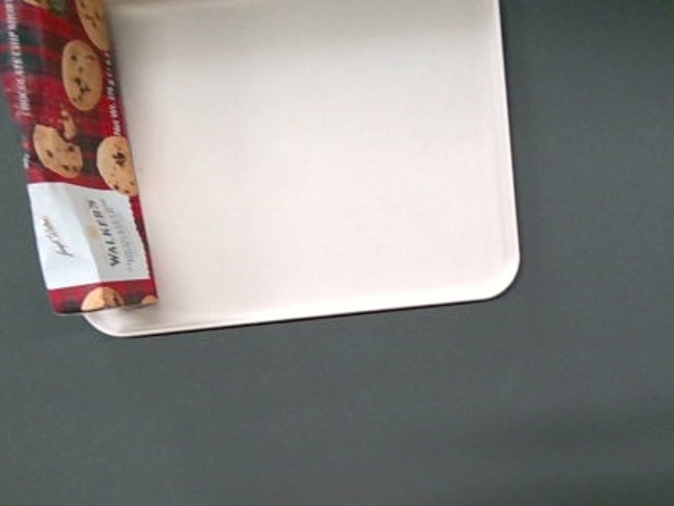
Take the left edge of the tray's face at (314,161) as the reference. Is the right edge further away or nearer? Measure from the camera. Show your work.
Normal (right, down, forward): x=-0.18, y=-0.04, z=-0.98
Result: Nearer

